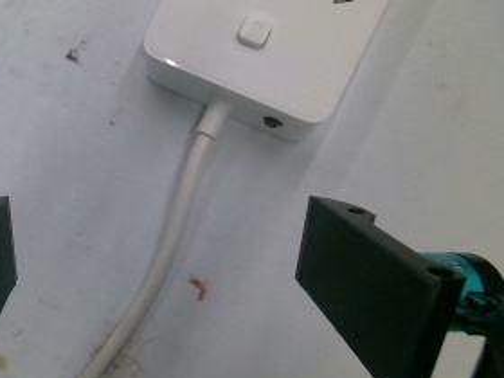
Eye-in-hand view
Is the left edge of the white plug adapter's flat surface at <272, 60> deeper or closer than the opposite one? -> Closer
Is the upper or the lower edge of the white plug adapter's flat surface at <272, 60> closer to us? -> The lower edge
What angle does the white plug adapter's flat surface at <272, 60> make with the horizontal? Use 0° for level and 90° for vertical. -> 1°
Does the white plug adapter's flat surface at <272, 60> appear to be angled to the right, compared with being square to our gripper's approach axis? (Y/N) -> N
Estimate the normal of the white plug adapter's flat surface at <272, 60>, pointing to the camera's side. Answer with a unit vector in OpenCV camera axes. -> x=0.18, y=-0.15, z=-0.97
